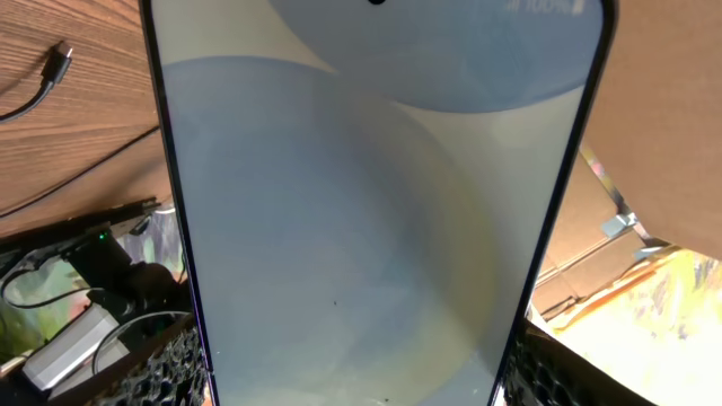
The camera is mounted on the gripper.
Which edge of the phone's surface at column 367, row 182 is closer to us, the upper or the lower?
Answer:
the upper edge
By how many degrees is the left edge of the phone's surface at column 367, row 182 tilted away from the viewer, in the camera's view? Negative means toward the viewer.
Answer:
2
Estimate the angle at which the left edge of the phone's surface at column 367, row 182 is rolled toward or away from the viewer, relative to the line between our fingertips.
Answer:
2 degrees away from the viewer
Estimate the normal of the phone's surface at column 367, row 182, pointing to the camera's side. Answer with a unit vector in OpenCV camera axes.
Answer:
(-0.04, 0.39, -0.92)
